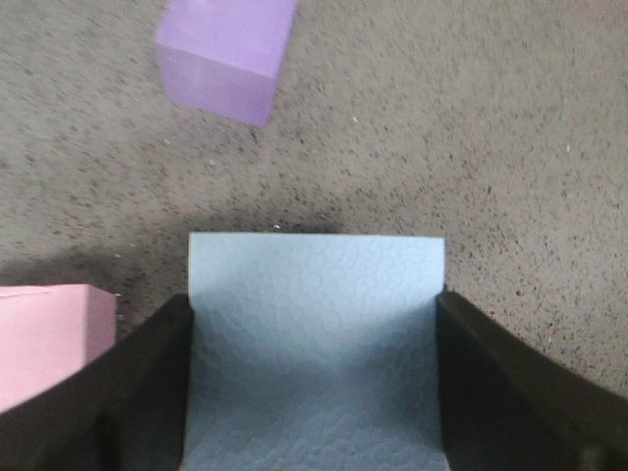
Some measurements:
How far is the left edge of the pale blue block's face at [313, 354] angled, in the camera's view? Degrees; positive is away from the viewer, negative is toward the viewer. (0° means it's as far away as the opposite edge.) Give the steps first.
Normal (right, down, forward): x=0.08, y=-0.10, z=-0.99
Result: -4
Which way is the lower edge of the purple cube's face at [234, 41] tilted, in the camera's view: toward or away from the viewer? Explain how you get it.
Normal (right, down, forward): x=0.17, y=-0.21, z=-0.96
Result: Toward the viewer
